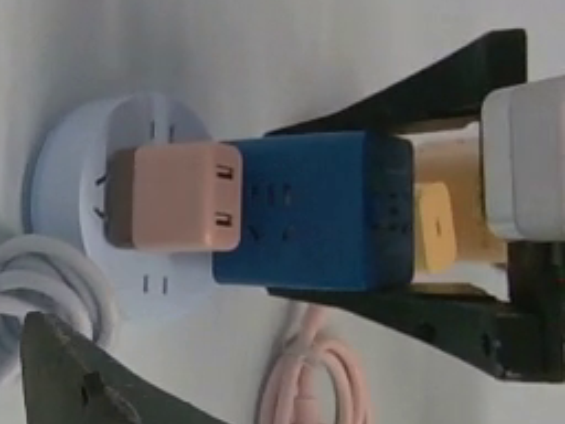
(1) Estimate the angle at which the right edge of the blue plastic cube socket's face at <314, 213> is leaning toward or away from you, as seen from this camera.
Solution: Toward me by 21 deg.
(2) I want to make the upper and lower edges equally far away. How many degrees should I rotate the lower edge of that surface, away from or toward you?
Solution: Turn it toward me by 1 deg.
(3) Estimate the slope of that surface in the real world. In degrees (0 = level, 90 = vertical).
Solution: 80 deg.
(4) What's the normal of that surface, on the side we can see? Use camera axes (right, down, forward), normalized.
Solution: [-0.39, 0.02, -0.92]
